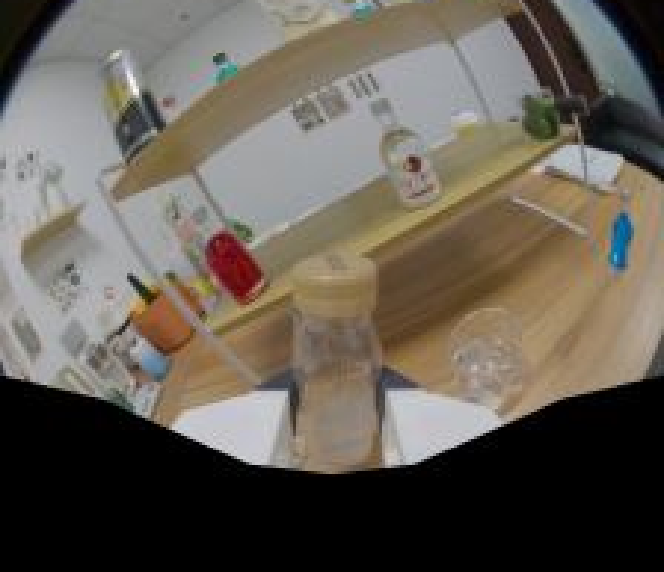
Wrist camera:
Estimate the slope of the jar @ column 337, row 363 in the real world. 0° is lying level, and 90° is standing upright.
58°
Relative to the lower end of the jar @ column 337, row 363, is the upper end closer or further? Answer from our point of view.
closer
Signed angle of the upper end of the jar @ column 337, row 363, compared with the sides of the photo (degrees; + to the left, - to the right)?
1
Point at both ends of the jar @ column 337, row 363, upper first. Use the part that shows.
column 334, row 256 and column 339, row 466
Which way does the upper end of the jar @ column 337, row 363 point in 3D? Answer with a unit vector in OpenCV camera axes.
[-0.03, -0.96, -0.28]
